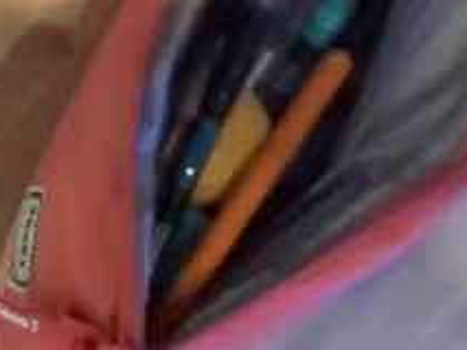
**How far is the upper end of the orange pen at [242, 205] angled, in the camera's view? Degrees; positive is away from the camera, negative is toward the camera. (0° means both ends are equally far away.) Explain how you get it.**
Ends: upper [344, 53]; lower [154, 336]
Axis, lower to upper (right, down, forward): (0.48, -0.79, 0.39)
Result: 22

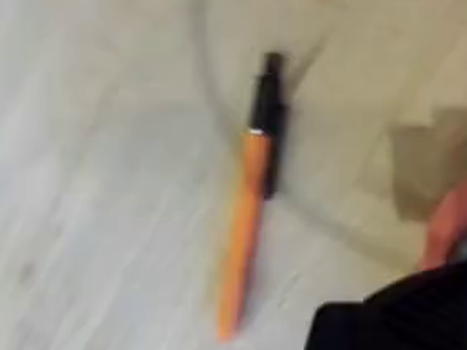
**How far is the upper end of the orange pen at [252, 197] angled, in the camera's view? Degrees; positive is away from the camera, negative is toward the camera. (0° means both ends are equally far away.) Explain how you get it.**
Ends: upper [282, 54]; lower [221, 340]
Axis, lower to upper (right, down, forward): (0.18, -0.90, -0.40)
Result: -27

